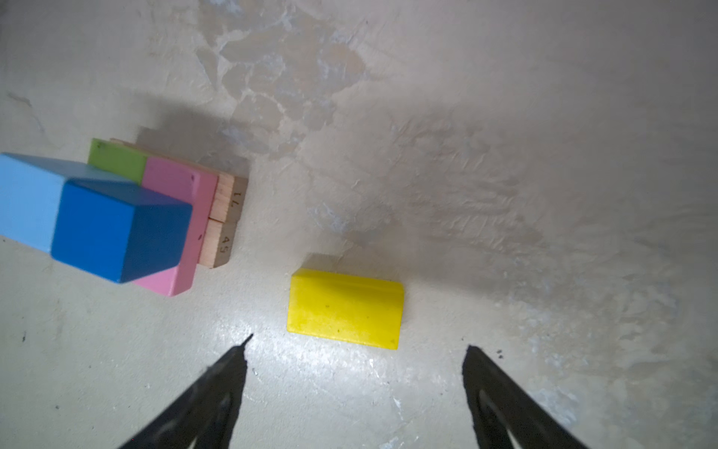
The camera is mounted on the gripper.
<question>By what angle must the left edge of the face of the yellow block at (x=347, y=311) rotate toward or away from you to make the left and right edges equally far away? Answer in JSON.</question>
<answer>{"turn": "toward", "degrees": 6}</answer>
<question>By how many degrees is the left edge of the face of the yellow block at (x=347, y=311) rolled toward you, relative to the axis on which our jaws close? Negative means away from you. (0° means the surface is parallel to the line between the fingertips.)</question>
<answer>-5</answer>
